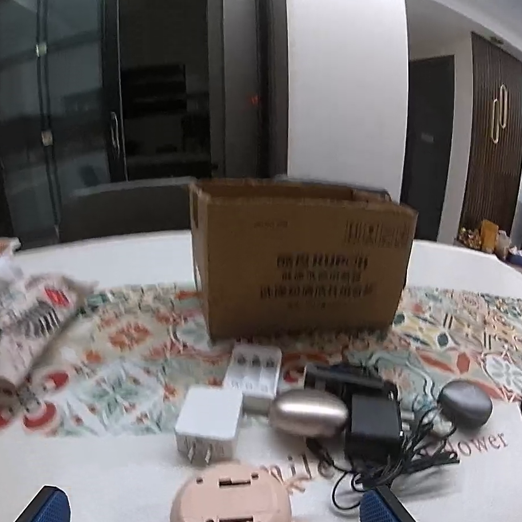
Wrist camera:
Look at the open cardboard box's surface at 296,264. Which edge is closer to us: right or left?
Left
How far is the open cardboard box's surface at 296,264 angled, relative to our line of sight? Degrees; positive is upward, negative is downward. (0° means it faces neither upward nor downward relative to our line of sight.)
-24
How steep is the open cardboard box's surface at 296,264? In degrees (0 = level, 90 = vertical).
89°
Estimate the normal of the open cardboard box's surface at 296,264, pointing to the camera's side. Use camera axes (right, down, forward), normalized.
x=0.24, y=0.37, z=-0.90
